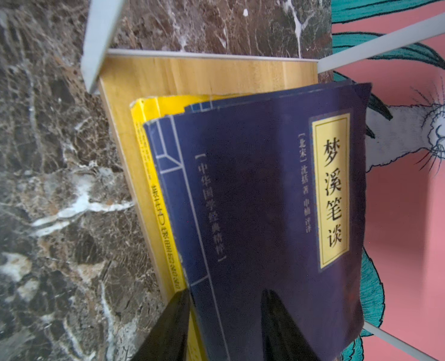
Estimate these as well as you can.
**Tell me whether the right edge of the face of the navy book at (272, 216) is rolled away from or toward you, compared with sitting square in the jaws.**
away

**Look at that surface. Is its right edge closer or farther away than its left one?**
farther away

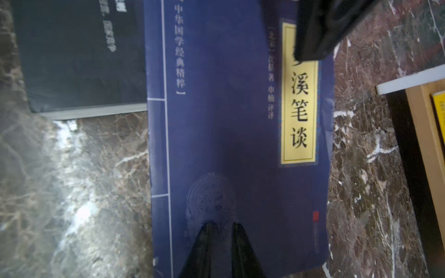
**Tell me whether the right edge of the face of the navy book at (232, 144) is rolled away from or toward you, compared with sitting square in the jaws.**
away

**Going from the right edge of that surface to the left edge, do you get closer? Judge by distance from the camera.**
yes

